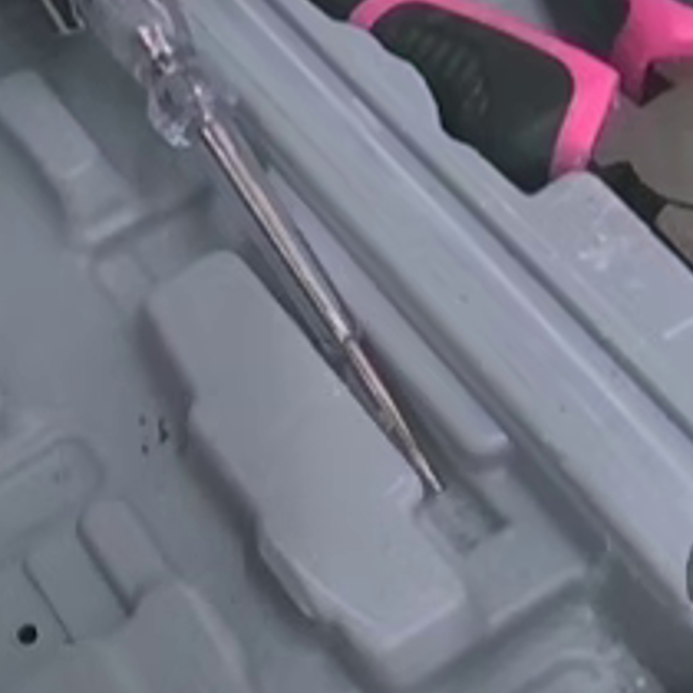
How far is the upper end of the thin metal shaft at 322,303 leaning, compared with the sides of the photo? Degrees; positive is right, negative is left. -31
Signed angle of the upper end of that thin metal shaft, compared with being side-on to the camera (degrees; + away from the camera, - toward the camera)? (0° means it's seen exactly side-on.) 29
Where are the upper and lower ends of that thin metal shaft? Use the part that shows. 205,111 and 437,493
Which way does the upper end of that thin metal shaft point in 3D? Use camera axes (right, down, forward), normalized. [-0.47, -0.77, 0.44]
